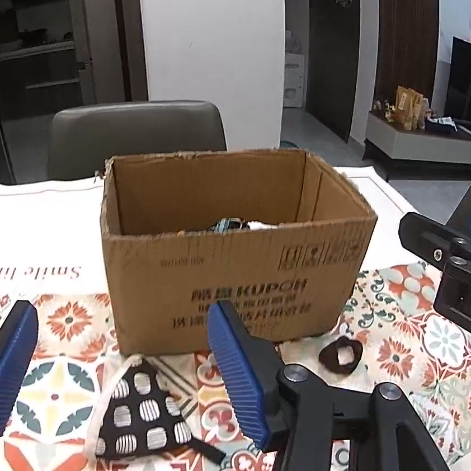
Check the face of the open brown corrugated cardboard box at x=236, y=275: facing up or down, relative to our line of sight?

down

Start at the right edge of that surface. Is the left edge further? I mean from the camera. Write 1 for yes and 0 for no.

0

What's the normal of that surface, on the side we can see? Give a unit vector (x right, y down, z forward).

[0.24, 0.60, -0.77]

